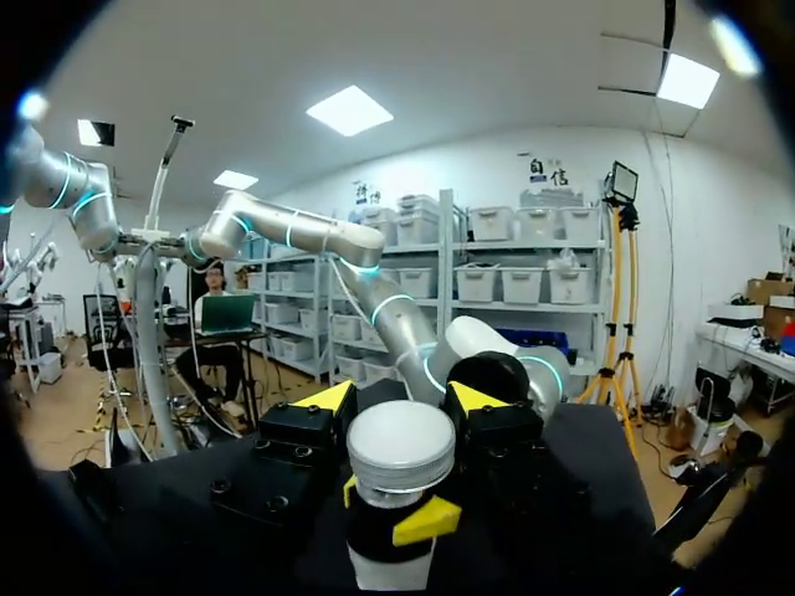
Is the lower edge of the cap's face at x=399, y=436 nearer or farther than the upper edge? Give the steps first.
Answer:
Normal (right, down, forward): [-0.04, -0.95, -0.32]
Result: nearer
